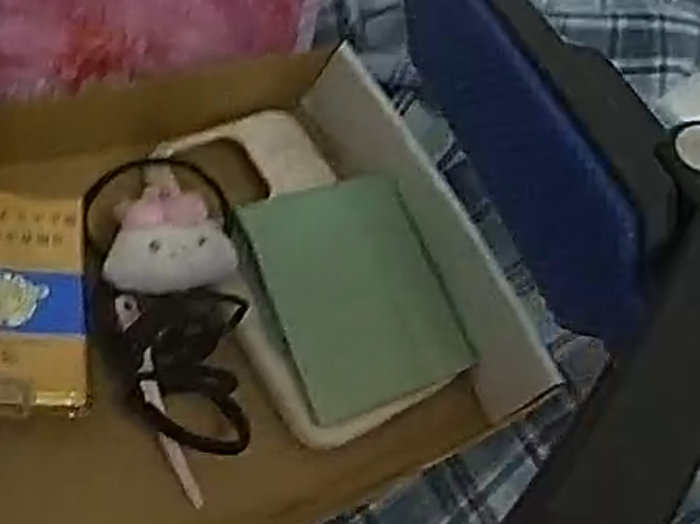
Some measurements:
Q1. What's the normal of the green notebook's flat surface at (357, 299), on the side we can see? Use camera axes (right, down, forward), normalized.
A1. x=0.44, y=-0.40, z=-0.80

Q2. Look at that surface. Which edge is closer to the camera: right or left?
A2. left

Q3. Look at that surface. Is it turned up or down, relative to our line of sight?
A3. up

